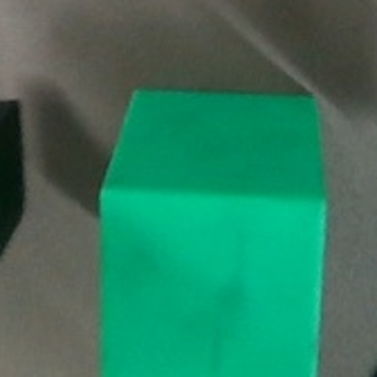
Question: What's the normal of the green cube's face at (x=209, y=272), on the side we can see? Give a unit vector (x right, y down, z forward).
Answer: (-0.13, 0.45, -0.88)

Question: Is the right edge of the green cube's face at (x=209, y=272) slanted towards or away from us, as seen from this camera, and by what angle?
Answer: 7 degrees towards

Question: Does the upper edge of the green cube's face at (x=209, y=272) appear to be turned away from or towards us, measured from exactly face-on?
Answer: Towards

